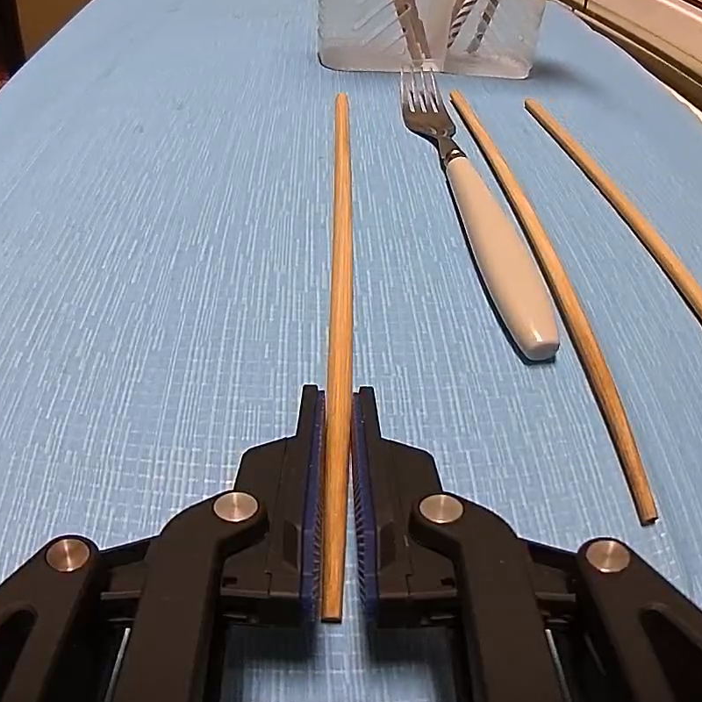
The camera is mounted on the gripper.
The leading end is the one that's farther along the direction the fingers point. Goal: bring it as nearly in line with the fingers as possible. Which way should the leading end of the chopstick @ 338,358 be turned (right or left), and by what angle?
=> turn it left by 1 degree
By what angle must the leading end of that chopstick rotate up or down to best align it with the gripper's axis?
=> turn it down by 25 degrees
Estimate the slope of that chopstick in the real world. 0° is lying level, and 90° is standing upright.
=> 1 degree
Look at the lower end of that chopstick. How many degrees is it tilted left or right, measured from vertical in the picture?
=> left by 1 degree
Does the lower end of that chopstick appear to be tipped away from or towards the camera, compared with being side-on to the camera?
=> towards
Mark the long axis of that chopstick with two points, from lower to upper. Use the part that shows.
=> 333,621 and 344,93
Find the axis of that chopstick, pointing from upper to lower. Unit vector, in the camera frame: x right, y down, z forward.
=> x=0.00, y=0.76, z=-0.65
